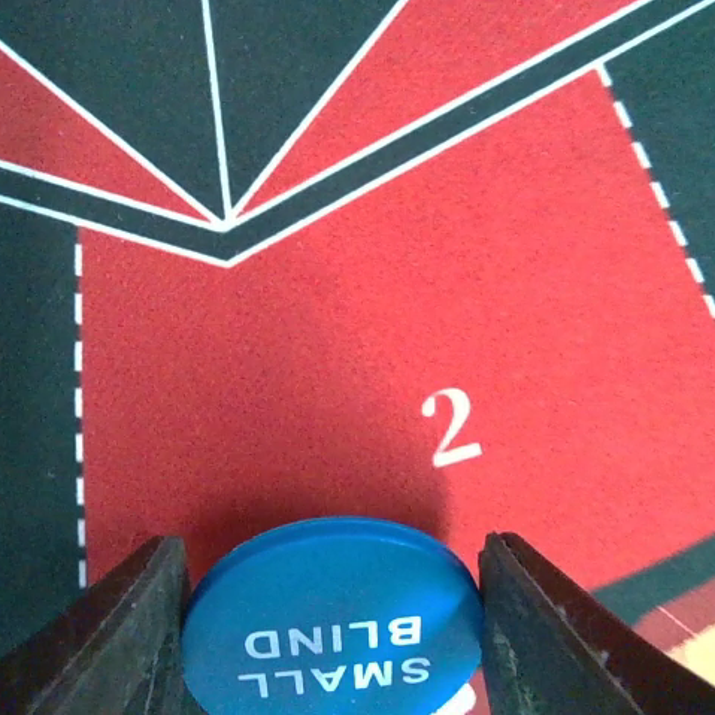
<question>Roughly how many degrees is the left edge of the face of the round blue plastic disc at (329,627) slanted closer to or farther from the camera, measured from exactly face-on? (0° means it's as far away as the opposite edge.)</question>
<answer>8° closer</answer>
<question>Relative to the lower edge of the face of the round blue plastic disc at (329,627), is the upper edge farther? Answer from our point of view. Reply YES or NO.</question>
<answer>NO</answer>
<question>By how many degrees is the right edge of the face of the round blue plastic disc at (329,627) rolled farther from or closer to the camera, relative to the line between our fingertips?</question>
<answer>6° farther</answer>
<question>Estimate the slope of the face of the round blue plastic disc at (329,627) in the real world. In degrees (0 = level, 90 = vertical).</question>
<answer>10°</answer>
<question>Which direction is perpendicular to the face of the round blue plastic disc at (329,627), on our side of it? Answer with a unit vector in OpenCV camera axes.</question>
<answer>(0.14, 0.35, -0.92)</answer>
